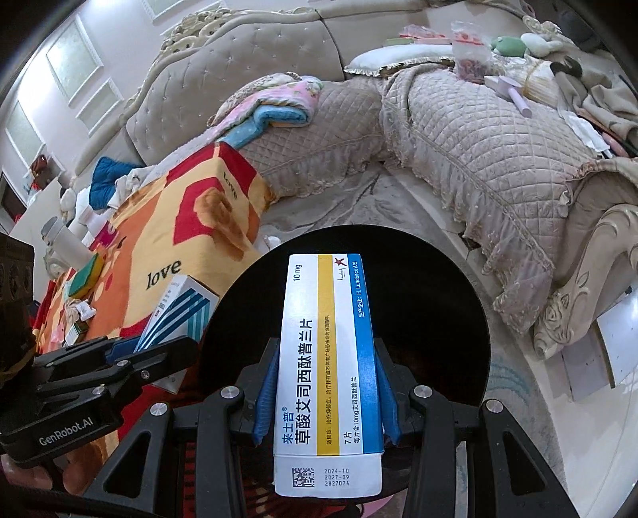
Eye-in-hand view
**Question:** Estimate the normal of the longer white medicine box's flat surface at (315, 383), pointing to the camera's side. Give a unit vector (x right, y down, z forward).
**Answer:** x=-0.11, y=-0.72, z=-0.69

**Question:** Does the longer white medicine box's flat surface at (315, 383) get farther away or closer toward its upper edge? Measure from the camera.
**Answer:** Farther away

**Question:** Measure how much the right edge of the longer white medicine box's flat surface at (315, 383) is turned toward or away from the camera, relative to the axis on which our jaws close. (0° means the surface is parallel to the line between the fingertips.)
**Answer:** 6 deg toward

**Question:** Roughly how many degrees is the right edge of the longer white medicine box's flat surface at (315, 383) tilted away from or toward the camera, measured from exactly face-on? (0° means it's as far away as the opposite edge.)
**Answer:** 8 deg toward

